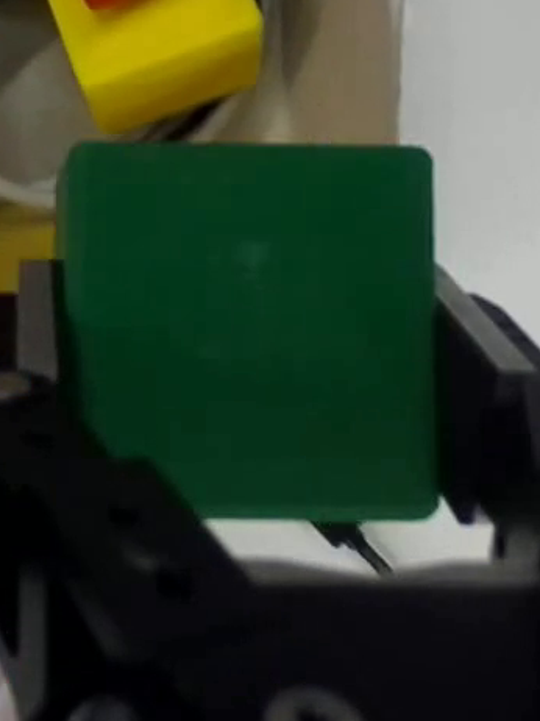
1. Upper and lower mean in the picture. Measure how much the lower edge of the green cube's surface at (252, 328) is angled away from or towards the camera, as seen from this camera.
0°.
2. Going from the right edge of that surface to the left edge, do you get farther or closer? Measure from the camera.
Closer.
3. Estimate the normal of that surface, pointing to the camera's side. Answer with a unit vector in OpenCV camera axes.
(0.21, 0.02, -0.98)
